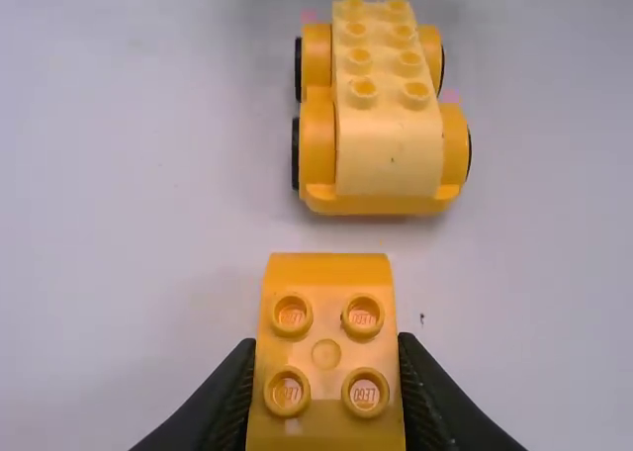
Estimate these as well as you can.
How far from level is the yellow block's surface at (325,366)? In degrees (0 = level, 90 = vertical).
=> 3 degrees
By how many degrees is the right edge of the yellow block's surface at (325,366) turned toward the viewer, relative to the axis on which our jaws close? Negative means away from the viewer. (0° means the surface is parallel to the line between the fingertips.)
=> 0
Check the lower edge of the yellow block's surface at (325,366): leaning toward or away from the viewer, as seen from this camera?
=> Toward
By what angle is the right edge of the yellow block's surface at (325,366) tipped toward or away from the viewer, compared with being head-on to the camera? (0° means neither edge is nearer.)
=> 0 degrees
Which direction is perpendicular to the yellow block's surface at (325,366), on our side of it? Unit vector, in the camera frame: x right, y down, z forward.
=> [-0.03, -0.49, -0.87]
